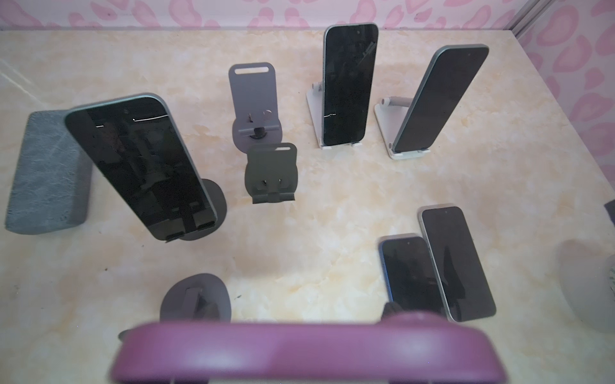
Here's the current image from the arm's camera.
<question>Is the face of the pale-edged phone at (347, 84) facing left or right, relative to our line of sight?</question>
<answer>Right.</answer>
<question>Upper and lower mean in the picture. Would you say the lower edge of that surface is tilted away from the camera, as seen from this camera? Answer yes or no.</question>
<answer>Yes.</answer>
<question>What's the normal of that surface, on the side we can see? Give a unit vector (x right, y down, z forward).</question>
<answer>x=0.24, y=0.60, z=-0.77</answer>
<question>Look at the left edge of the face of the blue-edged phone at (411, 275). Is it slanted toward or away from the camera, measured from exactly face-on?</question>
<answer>Toward.</answer>
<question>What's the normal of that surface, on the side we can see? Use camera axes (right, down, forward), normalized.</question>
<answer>x=0.13, y=-0.34, z=-0.93</answer>
